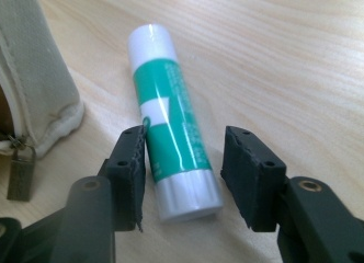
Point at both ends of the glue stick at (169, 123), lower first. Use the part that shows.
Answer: (192, 218) and (146, 25)
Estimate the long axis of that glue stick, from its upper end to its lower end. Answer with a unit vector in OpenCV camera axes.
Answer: x=0.22, y=0.87, z=-0.43
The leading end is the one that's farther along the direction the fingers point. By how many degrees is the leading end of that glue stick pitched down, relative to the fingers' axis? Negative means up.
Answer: -45
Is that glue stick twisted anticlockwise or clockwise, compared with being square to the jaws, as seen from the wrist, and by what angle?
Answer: 16 deg anticlockwise
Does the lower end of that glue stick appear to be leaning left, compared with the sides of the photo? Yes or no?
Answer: No
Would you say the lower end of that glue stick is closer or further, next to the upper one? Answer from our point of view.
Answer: Closer
